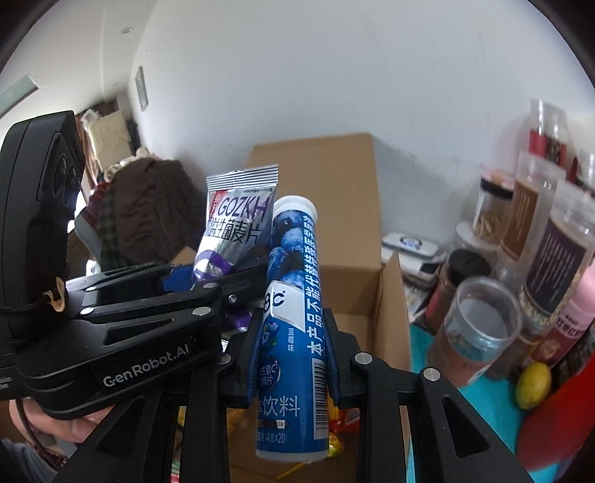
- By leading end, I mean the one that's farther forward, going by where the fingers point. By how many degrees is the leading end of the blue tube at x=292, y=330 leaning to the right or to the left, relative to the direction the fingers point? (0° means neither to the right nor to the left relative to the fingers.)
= 0 degrees.
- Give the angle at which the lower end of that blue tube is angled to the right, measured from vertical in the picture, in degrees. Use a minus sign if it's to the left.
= 0
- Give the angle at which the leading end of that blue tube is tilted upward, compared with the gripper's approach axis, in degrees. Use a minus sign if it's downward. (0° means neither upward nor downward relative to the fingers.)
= 36
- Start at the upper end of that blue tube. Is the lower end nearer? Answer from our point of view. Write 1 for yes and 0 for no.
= 1
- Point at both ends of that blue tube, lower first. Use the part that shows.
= x=292, y=461 and x=292, y=196
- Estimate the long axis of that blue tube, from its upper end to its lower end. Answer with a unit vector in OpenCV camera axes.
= [0.01, 0.74, -0.68]
